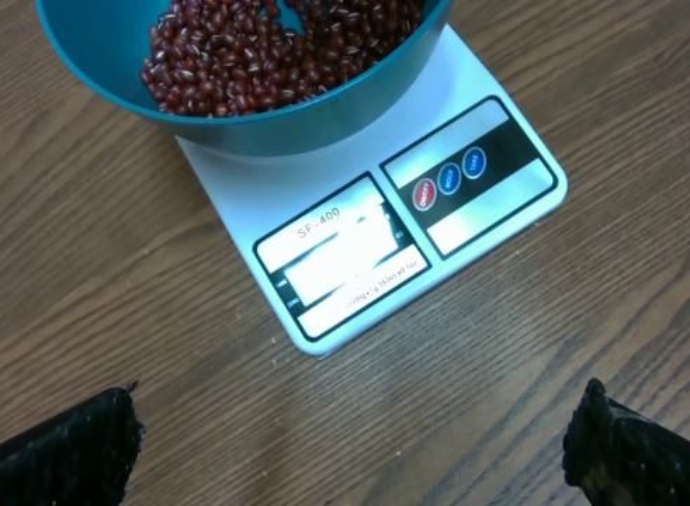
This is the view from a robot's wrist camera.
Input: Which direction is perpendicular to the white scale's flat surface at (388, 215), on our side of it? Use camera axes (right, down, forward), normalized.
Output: [-0.11, -0.18, -0.98]
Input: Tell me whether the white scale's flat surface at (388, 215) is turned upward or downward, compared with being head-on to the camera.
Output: upward
